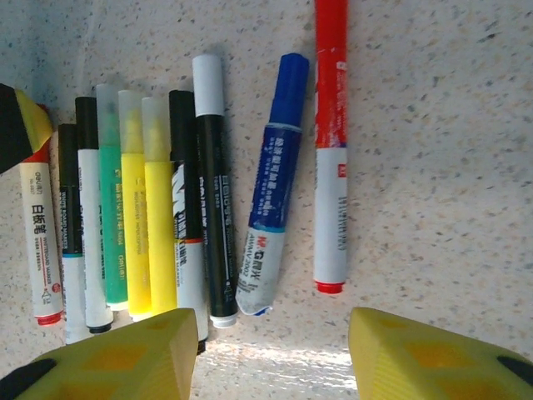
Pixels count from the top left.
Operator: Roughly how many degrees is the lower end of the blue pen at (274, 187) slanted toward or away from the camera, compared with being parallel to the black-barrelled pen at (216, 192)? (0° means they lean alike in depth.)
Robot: 1 degree away from the camera
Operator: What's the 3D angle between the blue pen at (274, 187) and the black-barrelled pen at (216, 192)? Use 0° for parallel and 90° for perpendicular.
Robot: 13 degrees
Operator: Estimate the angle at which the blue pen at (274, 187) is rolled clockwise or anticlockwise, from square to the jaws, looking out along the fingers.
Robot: 11 degrees clockwise
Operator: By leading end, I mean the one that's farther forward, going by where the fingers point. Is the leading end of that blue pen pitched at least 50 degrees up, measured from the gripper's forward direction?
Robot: yep
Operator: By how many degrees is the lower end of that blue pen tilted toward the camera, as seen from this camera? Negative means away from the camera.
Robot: -2
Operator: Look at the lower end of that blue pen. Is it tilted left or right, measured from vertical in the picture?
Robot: left
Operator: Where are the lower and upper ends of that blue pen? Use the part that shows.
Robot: (253, 316) and (296, 53)
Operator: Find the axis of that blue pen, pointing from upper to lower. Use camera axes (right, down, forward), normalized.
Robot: (-0.16, 0.98, 0.07)
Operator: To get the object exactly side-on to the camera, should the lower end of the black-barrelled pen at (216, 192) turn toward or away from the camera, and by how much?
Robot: 0 degrees
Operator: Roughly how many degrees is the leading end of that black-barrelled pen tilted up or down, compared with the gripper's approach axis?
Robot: 67 degrees up
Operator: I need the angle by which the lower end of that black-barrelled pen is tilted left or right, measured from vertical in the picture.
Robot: 4 degrees right
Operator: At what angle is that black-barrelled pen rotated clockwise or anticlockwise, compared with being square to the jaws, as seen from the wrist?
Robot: 4 degrees anticlockwise
